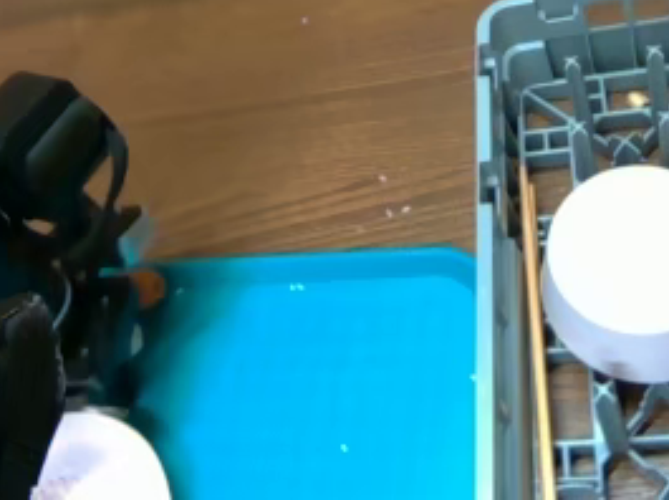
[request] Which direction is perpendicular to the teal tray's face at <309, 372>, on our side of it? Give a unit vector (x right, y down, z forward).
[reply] [-0.36, -0.47, -0.81]
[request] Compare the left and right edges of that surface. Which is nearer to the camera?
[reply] the right edge
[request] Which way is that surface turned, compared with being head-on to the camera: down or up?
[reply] up
